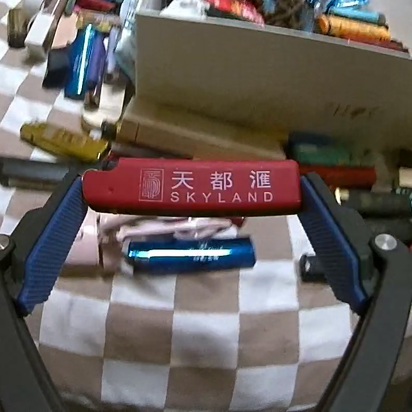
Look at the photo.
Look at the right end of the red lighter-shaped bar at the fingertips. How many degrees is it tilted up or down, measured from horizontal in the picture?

0°

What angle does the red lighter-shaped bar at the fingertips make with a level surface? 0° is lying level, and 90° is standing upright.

13°

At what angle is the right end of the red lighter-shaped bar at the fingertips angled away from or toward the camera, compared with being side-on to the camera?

7° toward the camera

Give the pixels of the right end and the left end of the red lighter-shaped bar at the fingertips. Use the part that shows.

(300, 186) and (82, 184)

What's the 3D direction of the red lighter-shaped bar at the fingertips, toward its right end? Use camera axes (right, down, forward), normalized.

(1.00, 0.01, -0.06)

